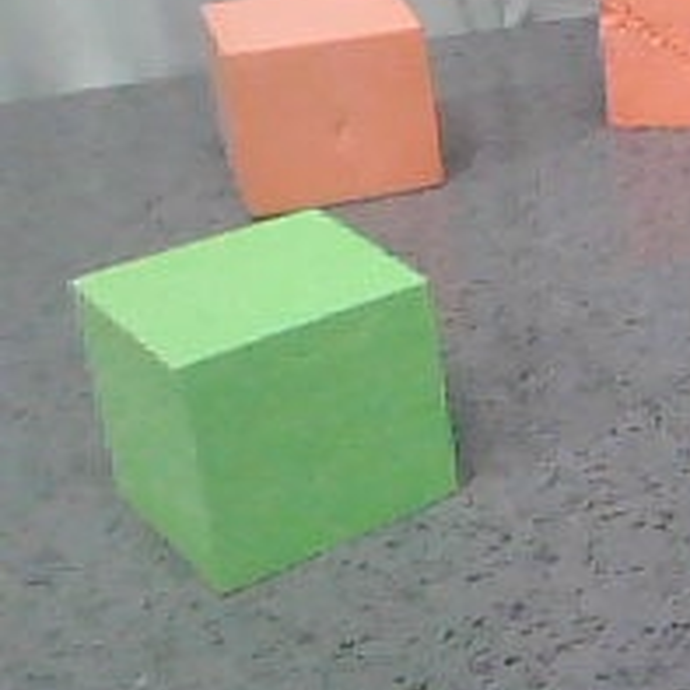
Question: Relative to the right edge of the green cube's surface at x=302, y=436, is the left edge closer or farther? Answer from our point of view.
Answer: closer

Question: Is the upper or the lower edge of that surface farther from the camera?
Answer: the lower edge

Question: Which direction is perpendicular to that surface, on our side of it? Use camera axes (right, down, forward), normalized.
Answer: (0.44, 0.35, -0.83)

